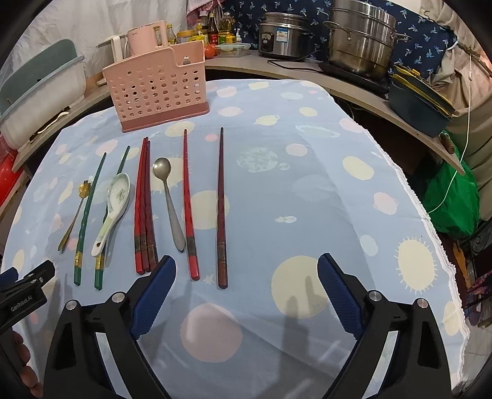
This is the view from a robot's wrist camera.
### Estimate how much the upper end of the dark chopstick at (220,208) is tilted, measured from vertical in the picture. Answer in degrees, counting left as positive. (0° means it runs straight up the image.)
0

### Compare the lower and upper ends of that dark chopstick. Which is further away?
the upper end

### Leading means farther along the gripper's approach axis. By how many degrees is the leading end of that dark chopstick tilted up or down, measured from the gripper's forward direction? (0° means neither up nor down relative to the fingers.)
37 degrees up

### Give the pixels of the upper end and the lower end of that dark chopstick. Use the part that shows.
(222,127) and (223,289)

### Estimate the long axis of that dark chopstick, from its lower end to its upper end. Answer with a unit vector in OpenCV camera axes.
x=-0.08, y=-0.76, z=0.64

